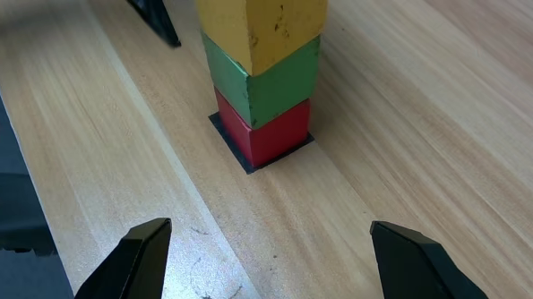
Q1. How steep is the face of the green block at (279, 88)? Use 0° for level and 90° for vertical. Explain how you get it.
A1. Normal (right, down, forward): x=0.50, y=0.72, z=-0.49
Up: x=-0.03, y=-0.55, z=-0.84
Result: 90°

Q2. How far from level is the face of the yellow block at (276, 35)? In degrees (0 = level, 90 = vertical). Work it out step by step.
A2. Normal (right, down, forward): x=0.54, y=0.69, z=-0.48
Up: x=-0.03, y=-0.55, z=-0.84
Result: 90°

